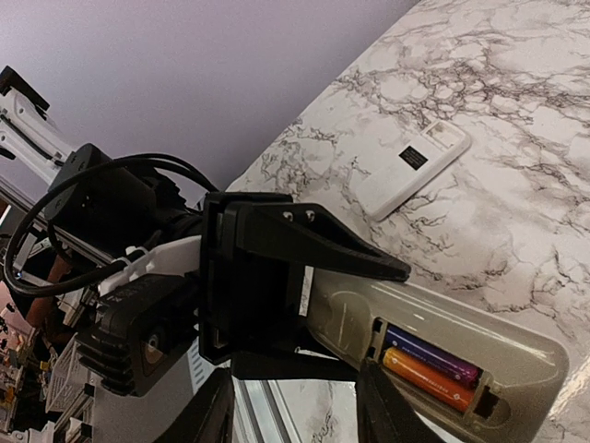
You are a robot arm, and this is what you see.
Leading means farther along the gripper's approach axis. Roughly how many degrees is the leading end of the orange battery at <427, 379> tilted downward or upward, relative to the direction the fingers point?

Downward by 13 degrees.

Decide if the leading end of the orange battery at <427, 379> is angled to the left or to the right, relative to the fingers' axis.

To the left.

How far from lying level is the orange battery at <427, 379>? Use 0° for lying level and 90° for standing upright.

1 degree.

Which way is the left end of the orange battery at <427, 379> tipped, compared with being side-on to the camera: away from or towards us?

Away from us.

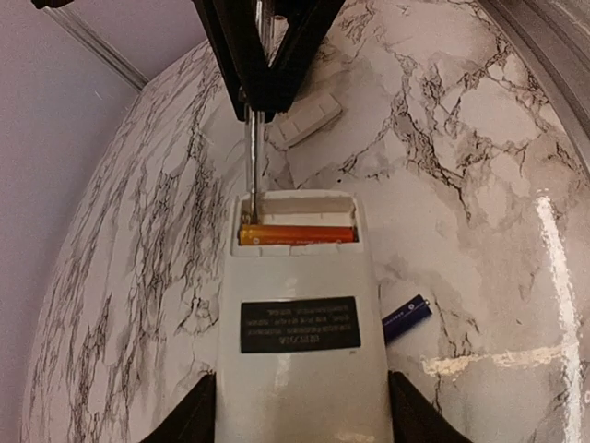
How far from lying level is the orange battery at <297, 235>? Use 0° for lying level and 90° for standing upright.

34 degrees.

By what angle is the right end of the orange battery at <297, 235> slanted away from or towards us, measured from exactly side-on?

Away from us by 3 degrees.

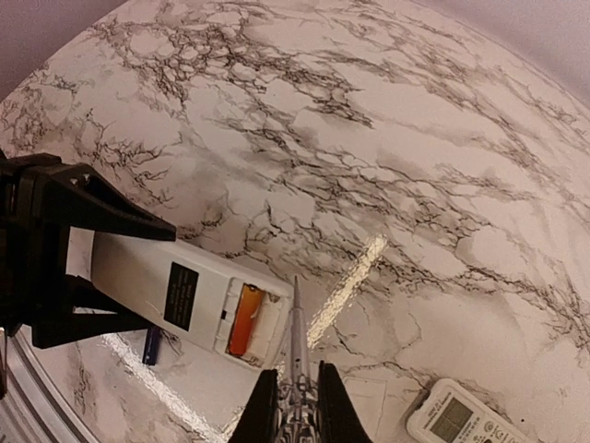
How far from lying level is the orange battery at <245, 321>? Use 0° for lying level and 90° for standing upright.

35 degrees.

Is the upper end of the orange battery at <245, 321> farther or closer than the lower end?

Closer.

